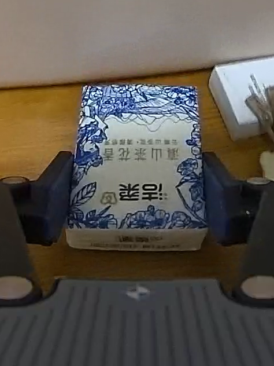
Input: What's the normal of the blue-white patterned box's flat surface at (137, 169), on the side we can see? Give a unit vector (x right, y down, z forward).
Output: (-0.02, -0.44, -0.90)
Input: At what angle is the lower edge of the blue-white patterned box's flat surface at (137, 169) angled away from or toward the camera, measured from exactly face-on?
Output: toward by 28 deg
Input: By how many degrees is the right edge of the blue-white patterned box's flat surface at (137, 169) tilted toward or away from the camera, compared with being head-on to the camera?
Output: toward by 1 deg
